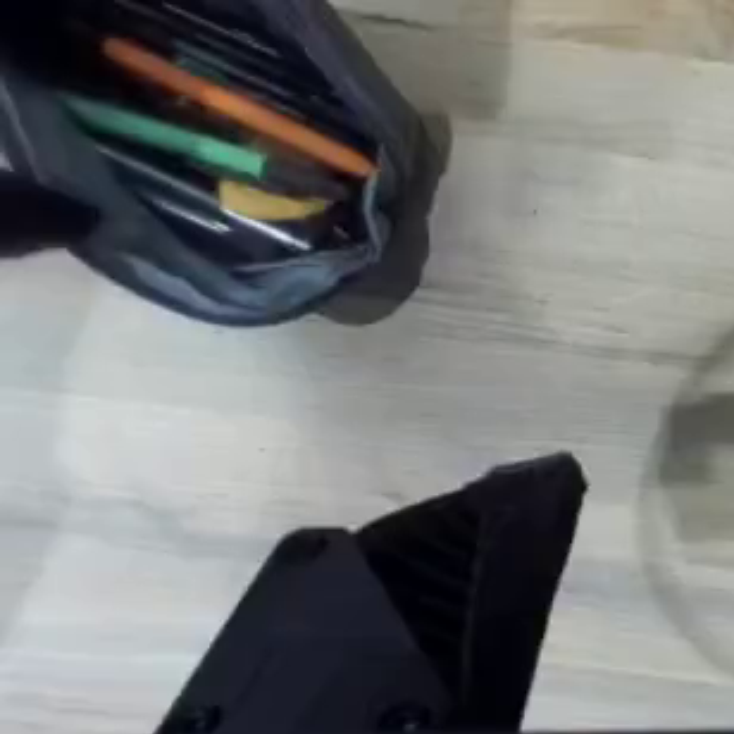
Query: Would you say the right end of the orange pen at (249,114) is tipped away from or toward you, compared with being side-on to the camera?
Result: toward
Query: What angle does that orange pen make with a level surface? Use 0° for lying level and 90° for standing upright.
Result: 1 degree
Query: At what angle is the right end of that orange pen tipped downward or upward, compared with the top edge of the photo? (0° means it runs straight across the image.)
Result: 25 degrees down
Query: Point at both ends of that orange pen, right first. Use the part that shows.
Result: (374,173) and (102,44)
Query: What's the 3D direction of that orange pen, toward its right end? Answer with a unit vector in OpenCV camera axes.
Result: (0.84, 0.42, -0.35)
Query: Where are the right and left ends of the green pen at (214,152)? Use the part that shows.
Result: (344,192) and (61,104)
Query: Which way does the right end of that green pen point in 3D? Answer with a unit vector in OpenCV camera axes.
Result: (0.90, 0.28, -0.34)
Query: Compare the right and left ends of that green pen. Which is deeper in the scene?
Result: left
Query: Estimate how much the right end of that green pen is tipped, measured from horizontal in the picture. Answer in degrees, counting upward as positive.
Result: -17
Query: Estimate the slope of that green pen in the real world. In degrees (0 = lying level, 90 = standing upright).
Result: 3 degrees
